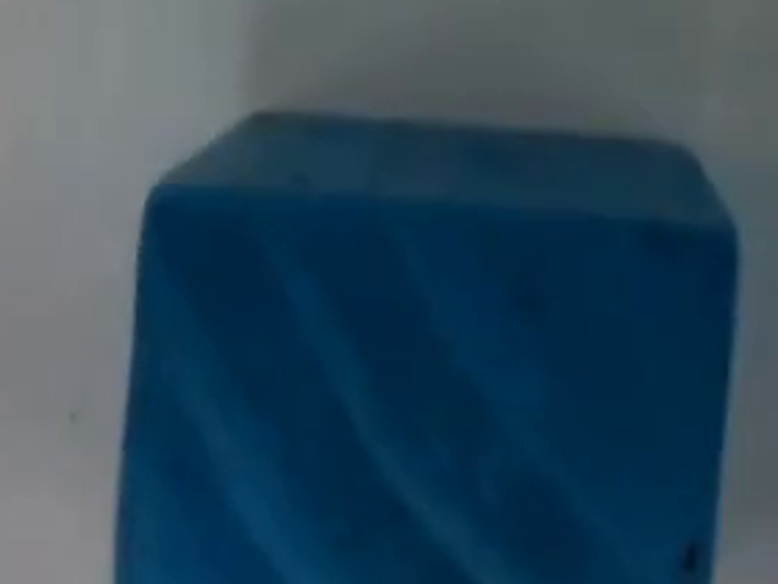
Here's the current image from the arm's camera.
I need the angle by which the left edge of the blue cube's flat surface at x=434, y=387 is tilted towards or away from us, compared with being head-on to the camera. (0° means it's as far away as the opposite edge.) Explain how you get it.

Normal (right, down, forward): (-0.11, 0.20, -0.97)
Result: 5 degrees away from us

